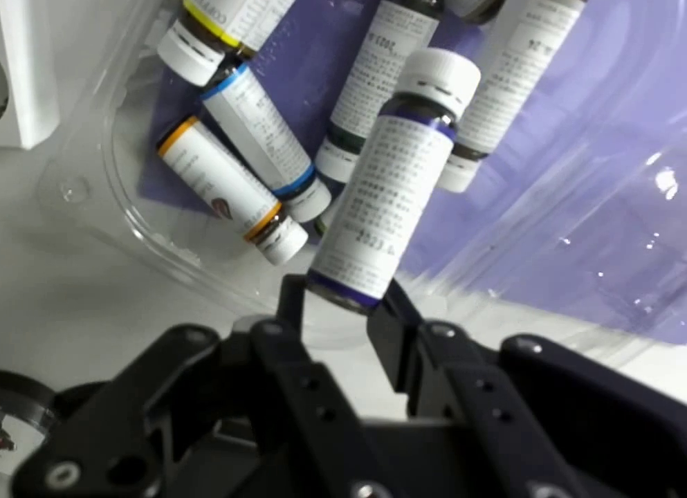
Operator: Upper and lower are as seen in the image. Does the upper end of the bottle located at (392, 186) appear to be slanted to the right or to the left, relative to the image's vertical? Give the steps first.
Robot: Ends: upper (453, 52); lower (339, 305)
Result: Right.
